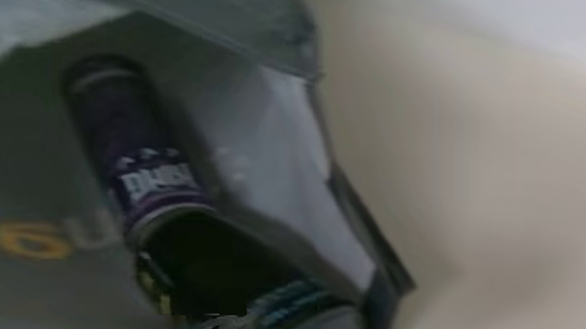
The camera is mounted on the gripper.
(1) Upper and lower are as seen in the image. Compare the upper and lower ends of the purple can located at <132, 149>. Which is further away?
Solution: The upper end
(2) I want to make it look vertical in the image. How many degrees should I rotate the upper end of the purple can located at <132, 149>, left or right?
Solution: Turn it 23° right
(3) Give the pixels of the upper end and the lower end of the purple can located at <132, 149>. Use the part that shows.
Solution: <92, 57> and <169, 233>
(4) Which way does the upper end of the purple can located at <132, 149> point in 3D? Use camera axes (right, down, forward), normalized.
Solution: x=-0.34, y=-0.62, z=0.71
